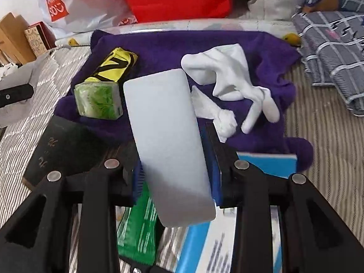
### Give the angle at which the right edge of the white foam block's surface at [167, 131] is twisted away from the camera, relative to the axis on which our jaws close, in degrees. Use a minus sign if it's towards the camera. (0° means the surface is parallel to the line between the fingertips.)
-2

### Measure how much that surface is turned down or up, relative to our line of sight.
Down by 4°

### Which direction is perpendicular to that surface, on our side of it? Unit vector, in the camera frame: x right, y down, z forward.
x=-0.01, y=0.09, z=-1.00

